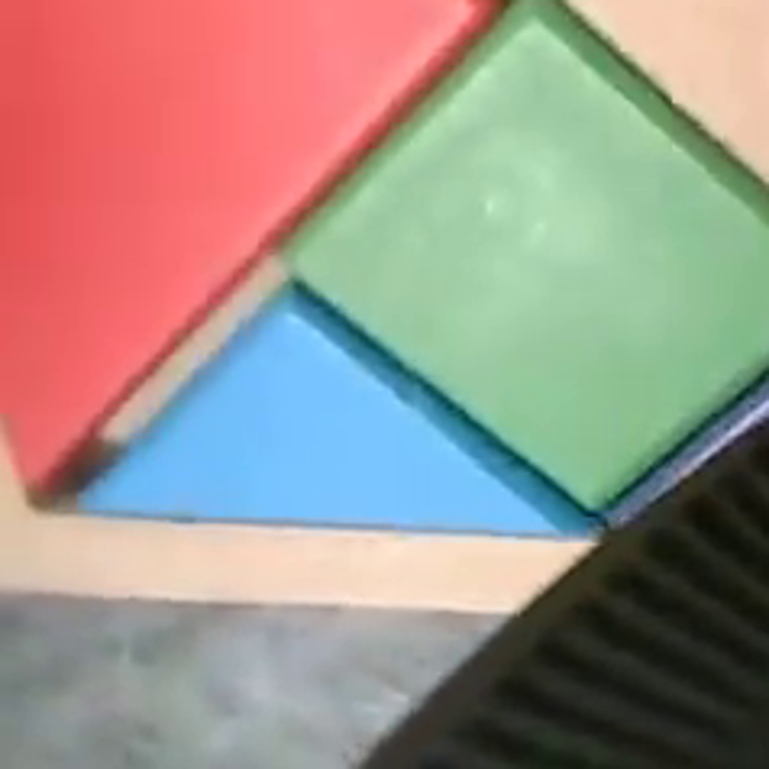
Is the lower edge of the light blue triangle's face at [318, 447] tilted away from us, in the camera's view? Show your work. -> Normal (right, down, forward): [-0.45, 0.56, -0.70]
Result: Yes.
